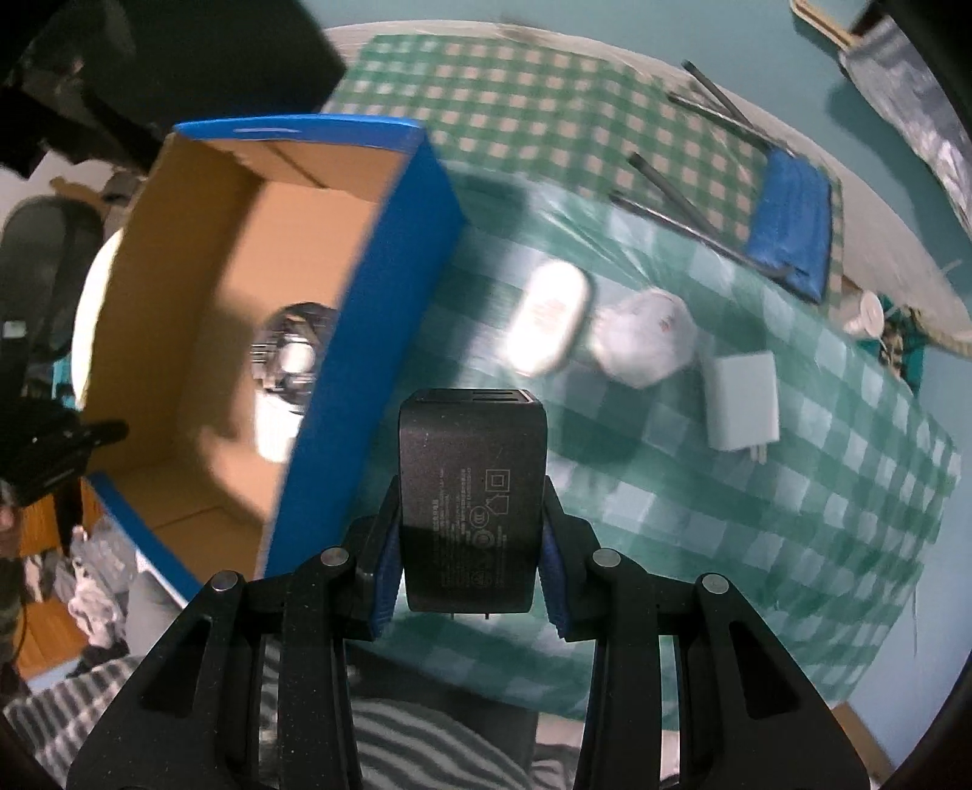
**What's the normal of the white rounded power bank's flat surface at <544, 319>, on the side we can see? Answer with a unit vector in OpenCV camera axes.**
(-0.11, 0.02, -0.99)

